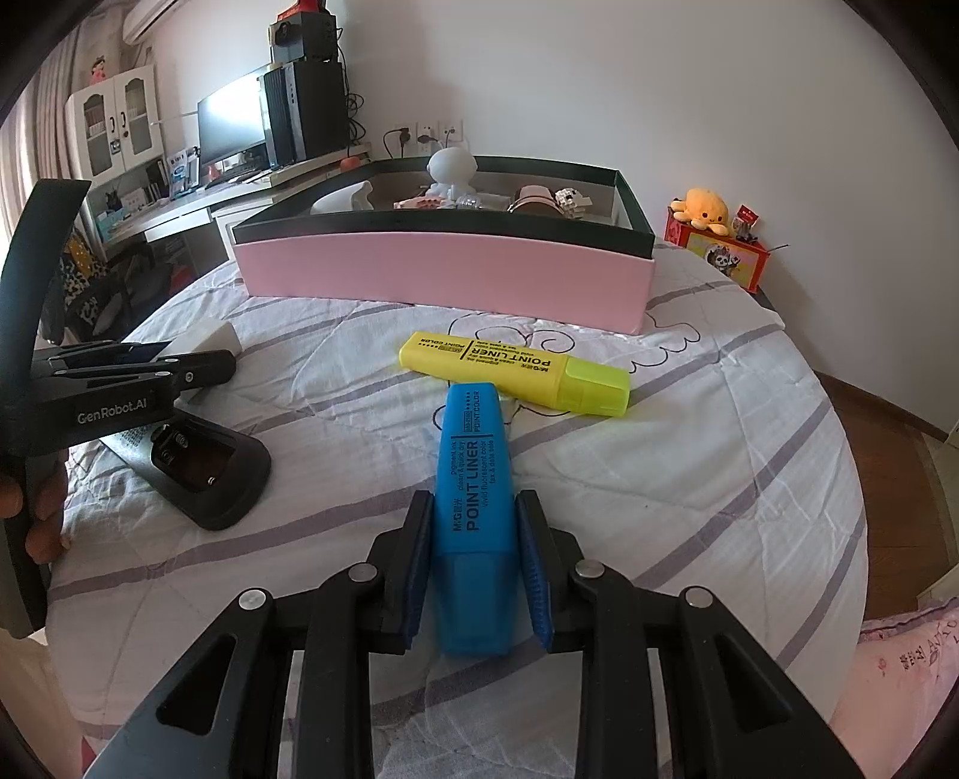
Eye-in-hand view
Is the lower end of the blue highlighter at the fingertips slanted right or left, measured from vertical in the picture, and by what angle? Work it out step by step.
Ends: lower (479,655); upper (468,383)
Result: right by 2°
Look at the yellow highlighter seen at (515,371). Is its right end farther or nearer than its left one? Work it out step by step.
Ends: right (628,399); left (401,345)
Axis, left to right (right, down, forward): [0.91, 0.23, -0.33]
Result: nearer
